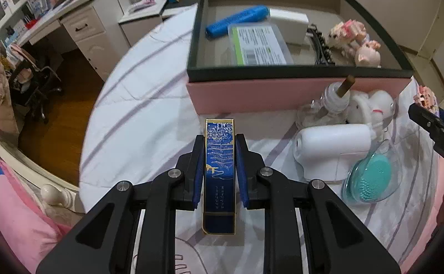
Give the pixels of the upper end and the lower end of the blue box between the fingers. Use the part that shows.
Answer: (219, 119) and (219, 234)
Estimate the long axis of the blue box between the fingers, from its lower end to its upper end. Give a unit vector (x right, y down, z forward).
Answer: [0.00, -0.94, 0.33]
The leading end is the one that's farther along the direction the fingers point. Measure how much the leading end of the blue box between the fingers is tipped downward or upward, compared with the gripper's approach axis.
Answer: 42° up
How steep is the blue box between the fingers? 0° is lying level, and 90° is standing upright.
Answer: 2°
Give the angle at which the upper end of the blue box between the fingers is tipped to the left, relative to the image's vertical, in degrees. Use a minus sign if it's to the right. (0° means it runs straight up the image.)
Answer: 0
